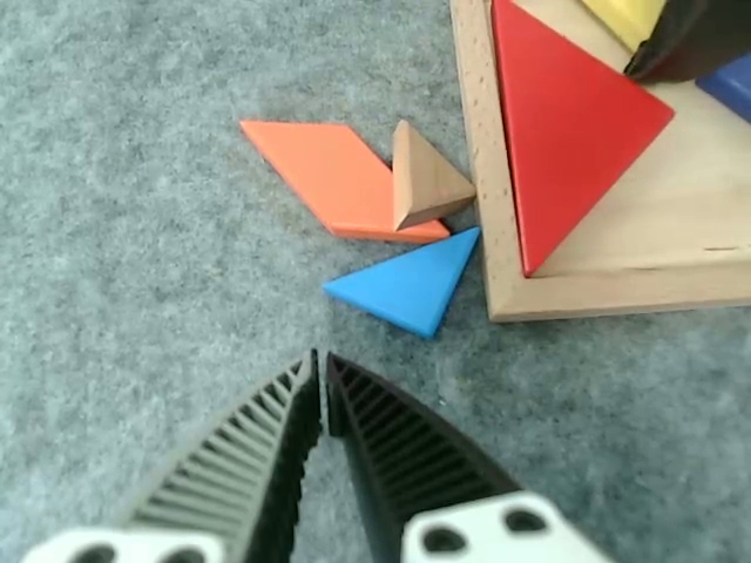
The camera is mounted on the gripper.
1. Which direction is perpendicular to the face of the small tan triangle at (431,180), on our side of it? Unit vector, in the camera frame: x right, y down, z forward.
[0.32, -0.47, -0.82]
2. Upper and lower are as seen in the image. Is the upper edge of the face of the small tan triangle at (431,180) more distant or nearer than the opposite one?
more distant
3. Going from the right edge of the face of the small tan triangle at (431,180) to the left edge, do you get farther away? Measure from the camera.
no
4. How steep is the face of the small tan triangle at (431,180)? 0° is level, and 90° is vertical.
27 degrees
